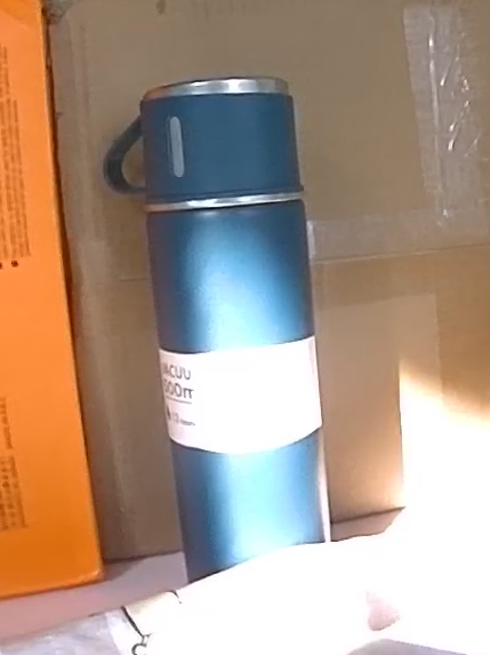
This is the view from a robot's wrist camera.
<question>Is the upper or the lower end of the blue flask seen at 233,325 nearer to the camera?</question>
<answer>The upper end.</answer>
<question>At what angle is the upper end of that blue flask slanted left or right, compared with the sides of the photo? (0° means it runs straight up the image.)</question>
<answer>7 degrees left.</answer>
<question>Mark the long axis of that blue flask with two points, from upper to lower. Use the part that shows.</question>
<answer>203,79 and 266,571</answer>
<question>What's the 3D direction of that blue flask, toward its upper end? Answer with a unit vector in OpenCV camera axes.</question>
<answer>(-0.13, -0.98, -0.15)</answer>
